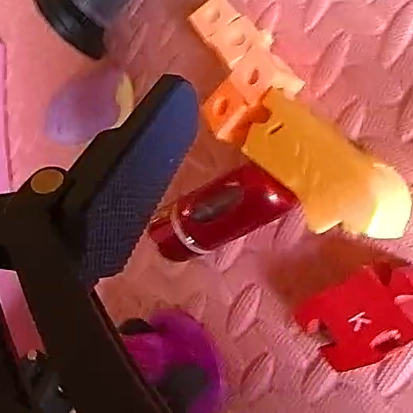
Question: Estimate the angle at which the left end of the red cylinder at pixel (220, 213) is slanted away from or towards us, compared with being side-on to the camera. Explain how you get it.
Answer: Ends: left (157, 248); right (282, 176)
Axis, right to left (right, down, forward): [-0.70, 0.45, 0.55]
Result: 34° away from us

